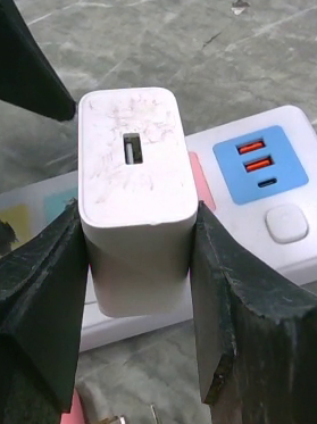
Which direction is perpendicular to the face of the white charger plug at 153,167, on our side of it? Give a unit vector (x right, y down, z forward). [0.02, -0.57, -0.82]
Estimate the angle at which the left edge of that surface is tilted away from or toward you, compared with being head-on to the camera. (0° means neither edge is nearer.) 1 degree toward me
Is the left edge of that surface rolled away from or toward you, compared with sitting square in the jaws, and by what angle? 1 degree toward me
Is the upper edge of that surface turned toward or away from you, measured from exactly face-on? away from me
